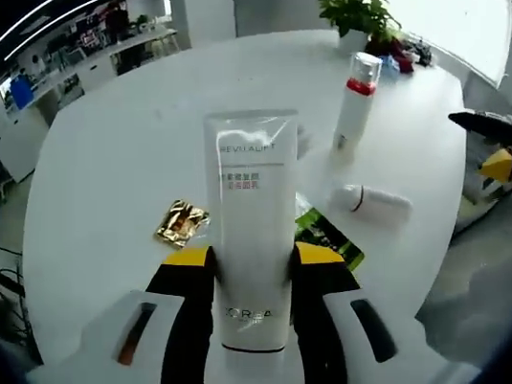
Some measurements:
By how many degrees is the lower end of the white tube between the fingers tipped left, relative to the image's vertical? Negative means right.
-1
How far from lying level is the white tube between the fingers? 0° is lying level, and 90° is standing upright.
41°
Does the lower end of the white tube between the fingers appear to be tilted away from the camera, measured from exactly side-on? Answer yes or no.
yes
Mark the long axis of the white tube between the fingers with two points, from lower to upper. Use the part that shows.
column 252, row 351 and column 249, row 110
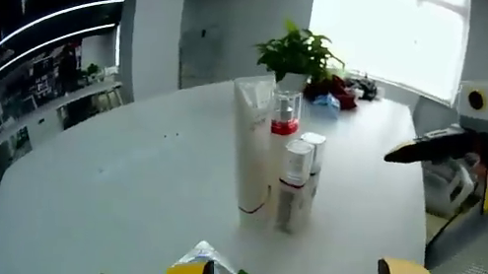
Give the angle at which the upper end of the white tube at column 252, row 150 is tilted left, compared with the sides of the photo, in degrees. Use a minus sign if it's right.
-1
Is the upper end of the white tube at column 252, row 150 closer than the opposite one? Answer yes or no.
yes
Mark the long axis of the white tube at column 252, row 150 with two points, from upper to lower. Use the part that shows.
column 255, row 75 and column 252, row 225
